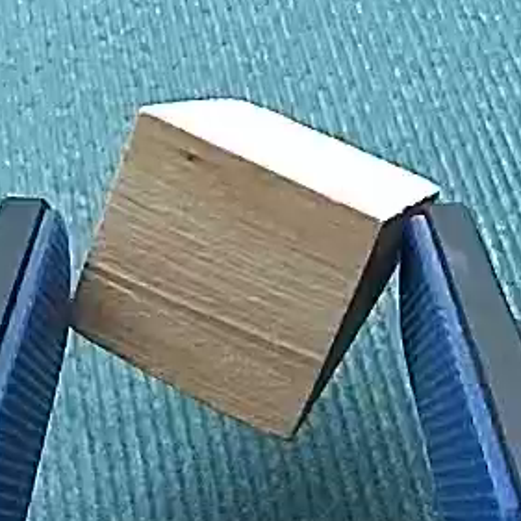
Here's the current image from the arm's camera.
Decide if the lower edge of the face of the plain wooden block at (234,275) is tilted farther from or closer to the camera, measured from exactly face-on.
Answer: farther
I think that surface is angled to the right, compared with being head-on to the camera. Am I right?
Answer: no
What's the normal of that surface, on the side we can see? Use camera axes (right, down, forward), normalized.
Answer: x=-0.36, y=0.22, z=-0.91
